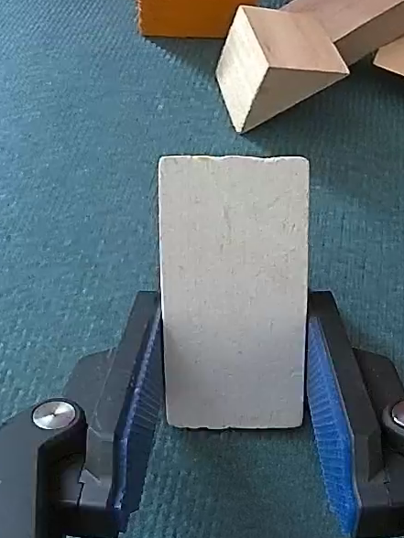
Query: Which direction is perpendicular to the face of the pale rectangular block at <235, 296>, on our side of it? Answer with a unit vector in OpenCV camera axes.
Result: [-0.08, 0.24, -0.97]
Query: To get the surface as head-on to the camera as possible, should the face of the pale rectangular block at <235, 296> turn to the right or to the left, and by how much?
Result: Turn it 1 deg right
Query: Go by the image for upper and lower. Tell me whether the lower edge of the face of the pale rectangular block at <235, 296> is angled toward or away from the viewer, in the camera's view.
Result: Away
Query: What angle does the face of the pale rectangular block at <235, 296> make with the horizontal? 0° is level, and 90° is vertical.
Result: 43 deg
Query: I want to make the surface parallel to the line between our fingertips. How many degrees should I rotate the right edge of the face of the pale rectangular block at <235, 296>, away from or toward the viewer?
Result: Turn it 2 deg away from the viewer
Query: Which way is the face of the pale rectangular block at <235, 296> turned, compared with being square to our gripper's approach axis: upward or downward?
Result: Up
